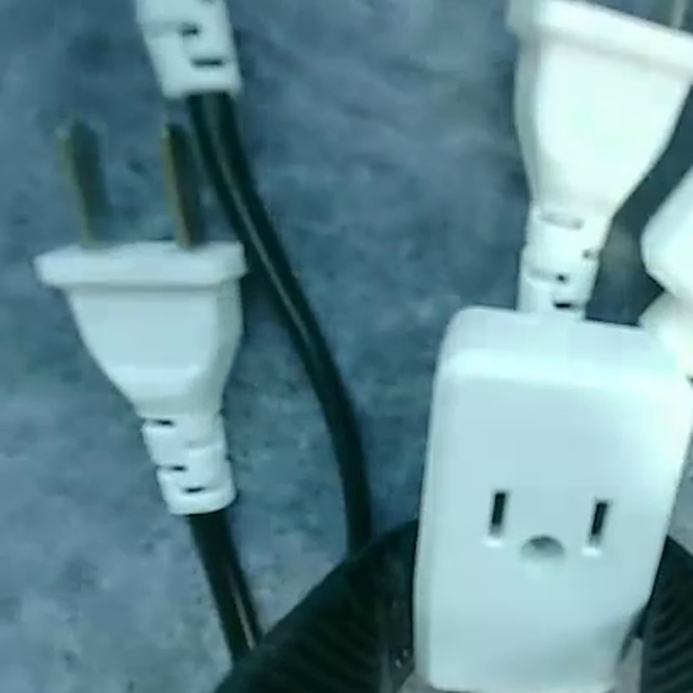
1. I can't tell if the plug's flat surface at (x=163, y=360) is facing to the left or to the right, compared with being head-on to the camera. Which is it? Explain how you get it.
Normal (right, down, forward): [-0.32, 0.36, -0.87]
Result: To the left
